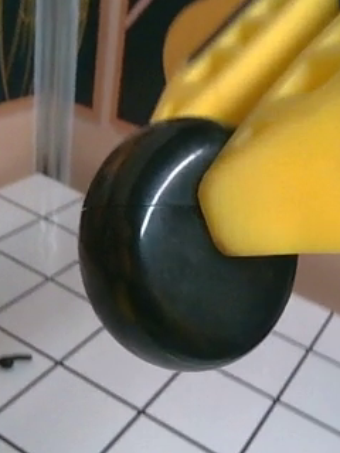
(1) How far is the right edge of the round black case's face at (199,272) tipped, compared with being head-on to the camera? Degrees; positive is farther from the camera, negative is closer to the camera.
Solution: 35
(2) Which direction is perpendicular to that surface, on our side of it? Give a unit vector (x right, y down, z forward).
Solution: (0.53, 0.02, -0.85)
